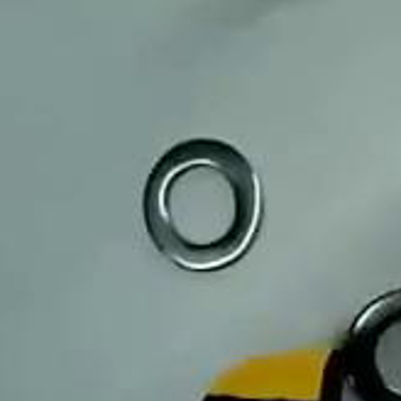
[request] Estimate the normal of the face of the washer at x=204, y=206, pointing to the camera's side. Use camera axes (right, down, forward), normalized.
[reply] [-0.42, -0.06, -0.91]
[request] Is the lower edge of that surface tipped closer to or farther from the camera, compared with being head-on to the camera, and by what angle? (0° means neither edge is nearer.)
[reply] 3° closer to the camera
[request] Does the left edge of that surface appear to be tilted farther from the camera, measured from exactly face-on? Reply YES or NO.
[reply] YES
